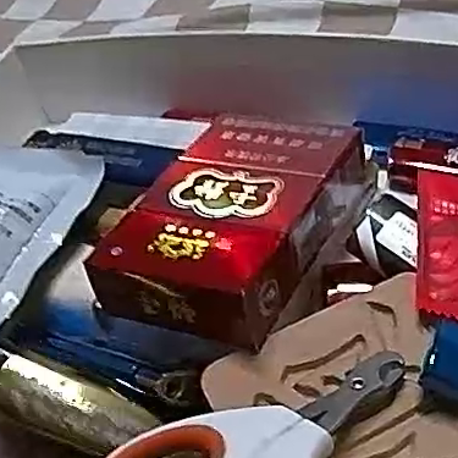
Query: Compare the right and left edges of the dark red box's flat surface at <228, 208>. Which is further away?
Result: the left edge
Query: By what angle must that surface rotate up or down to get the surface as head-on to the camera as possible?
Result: turn it 55 degrees down
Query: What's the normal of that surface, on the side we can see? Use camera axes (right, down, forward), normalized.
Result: [-0.20, -0.78, -0.59]
